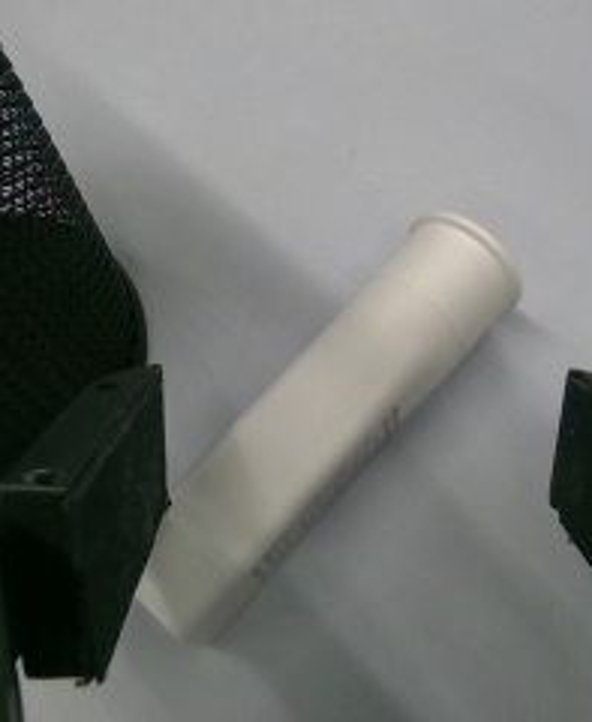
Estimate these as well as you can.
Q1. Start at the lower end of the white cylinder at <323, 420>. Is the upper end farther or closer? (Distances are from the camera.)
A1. Farther

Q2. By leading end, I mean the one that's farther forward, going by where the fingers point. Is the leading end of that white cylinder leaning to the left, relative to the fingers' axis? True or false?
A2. False

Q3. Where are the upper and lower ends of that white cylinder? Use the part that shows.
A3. <492, 237> and <148, 609>

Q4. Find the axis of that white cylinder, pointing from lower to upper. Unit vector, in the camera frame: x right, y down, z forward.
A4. (0.68, -0.70, 0.23)

